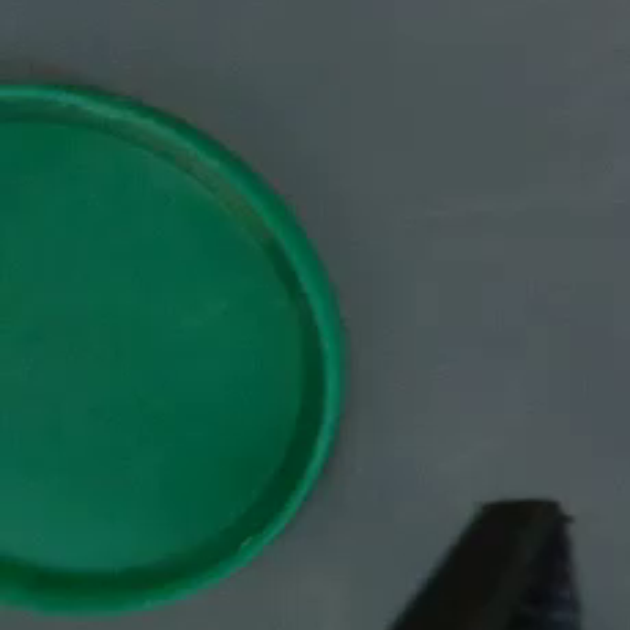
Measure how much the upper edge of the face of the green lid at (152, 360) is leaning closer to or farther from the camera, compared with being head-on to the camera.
Closer by 21°

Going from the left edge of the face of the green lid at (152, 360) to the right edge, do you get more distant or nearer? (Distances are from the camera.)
Nearer

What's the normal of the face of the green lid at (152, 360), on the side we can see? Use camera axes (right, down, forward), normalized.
(-0.33, 0.31, -0.89)

